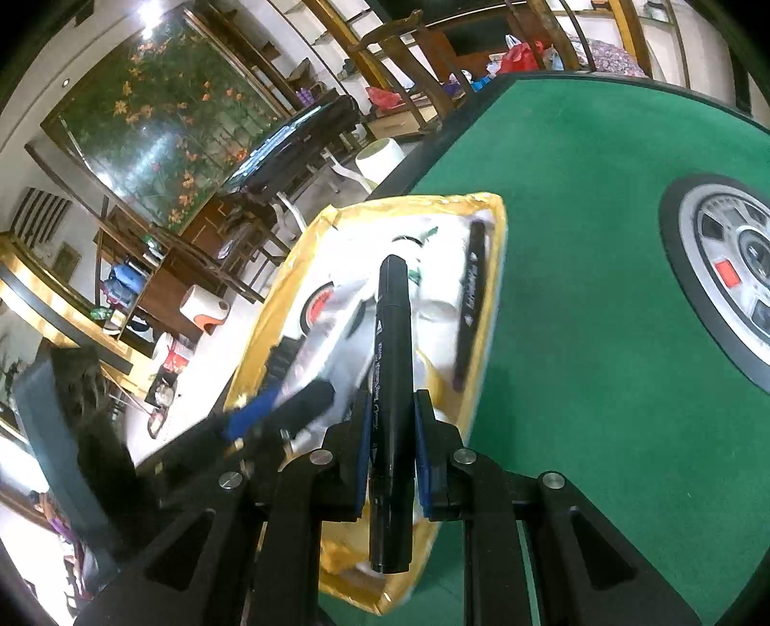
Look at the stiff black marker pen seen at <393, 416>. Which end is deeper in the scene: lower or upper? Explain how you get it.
Ends: upper <394, 254>; lower <391, 575>
Axis, lower to upper (right, down, forward): [0.02, -0.76, 0.65]
Result: Upper.
